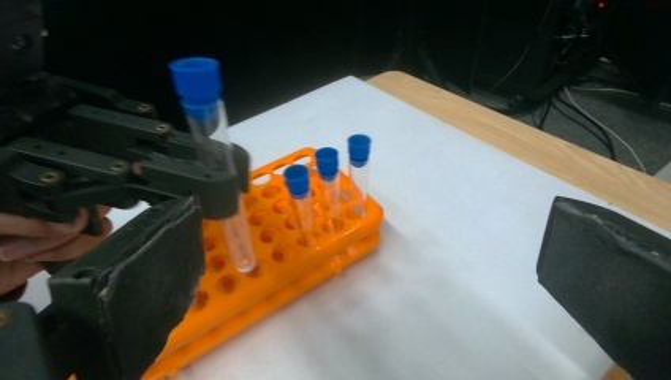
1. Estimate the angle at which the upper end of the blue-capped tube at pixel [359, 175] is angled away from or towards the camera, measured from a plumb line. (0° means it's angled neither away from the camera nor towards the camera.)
Towards the camera by 4°.
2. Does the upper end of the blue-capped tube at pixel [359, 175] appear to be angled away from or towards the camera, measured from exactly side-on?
Towards the camera.
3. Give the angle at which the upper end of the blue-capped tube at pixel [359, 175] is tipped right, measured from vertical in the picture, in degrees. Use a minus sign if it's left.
0
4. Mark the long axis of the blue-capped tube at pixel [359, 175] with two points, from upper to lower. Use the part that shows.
[359, 135] and [358, 216]
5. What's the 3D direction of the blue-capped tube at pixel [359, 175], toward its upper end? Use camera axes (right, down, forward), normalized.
(-0.04, -0.68, -0.73)
